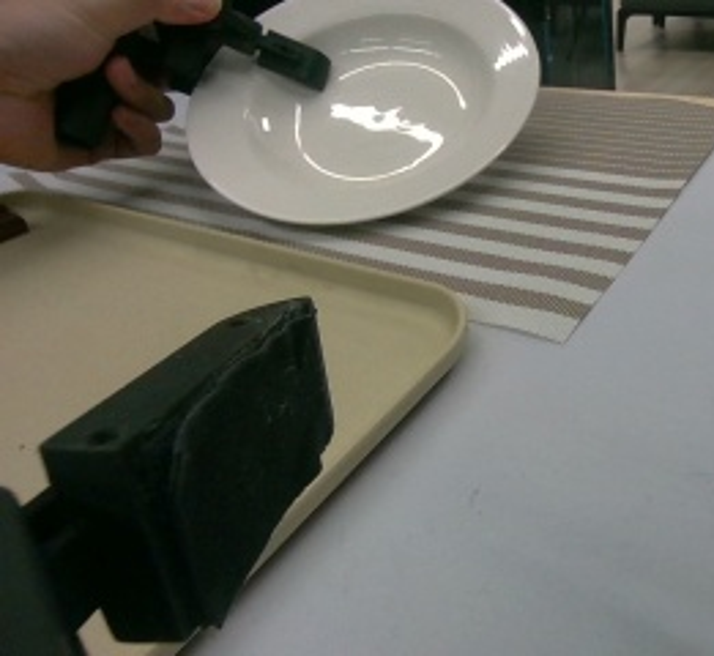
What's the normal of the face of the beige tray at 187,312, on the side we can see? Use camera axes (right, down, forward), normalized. [-0.30, -0.78, -0.56]
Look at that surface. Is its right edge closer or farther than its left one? closer
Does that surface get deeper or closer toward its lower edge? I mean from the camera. closer
